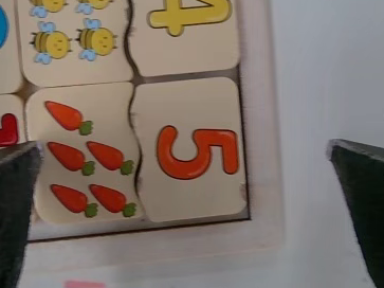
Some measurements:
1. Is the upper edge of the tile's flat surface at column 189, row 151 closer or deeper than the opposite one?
Closer.
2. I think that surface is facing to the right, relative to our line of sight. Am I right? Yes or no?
Yes.
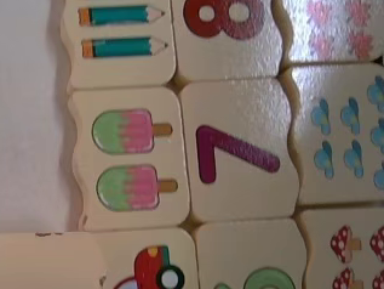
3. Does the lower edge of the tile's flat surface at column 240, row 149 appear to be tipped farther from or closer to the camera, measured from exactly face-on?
Closer.
